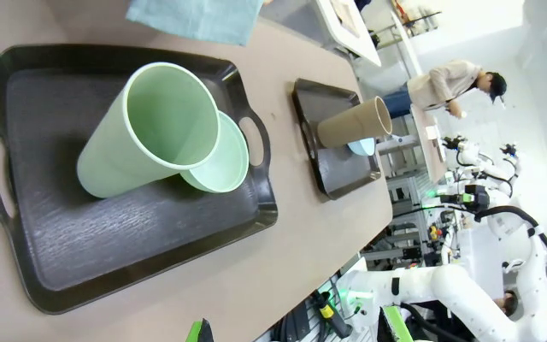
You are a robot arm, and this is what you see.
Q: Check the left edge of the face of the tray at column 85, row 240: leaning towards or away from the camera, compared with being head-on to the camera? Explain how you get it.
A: Normal (right, down, forward): (0.76, -0.25, -0.60)
Result: Towards the camera
